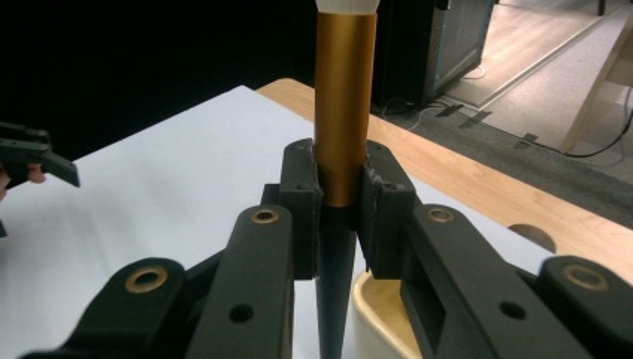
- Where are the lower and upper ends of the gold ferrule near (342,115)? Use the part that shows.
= (337,205) and (348,14)
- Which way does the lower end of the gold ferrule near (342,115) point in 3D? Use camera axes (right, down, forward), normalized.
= (-0.03, 0.90, 0.43)
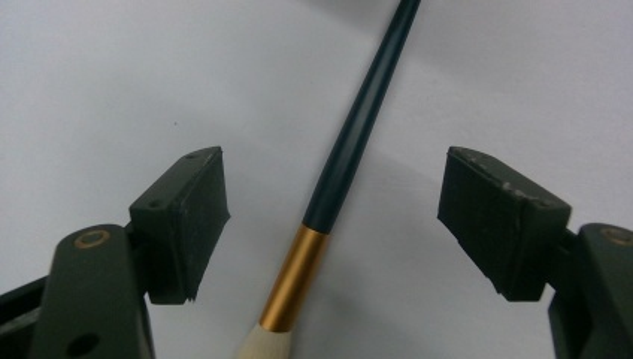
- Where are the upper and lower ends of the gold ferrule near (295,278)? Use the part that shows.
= (315,229) and (272,332)
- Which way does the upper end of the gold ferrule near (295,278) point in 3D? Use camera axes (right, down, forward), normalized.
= (0.38, -0.92, -0.09)
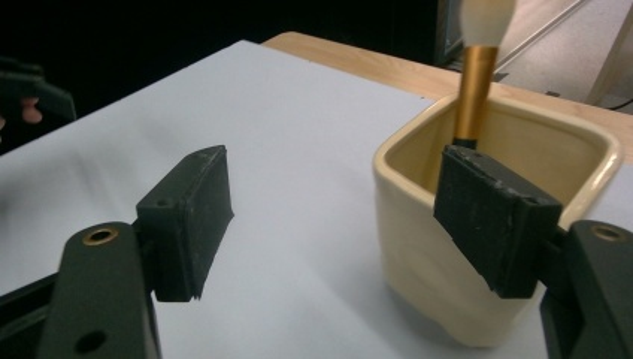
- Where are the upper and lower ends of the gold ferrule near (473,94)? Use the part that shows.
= (482,46) and (465,139)
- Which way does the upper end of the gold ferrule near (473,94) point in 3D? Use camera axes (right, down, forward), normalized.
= (0.08, -0.96, -0.25)
